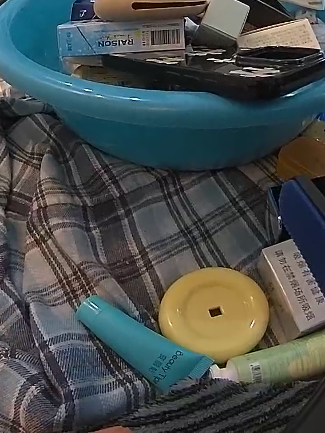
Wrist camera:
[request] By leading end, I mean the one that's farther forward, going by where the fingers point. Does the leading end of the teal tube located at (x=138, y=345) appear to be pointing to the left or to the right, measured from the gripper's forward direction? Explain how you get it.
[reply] Ends: left (x=82, y=302); right (x=197, y=383)
Axis, right to left (right, down, forward): x=-0.80, y=-0.48, z=0.37
Fingers: x=-0.08, y=-0.62, z=0.78
Result: left
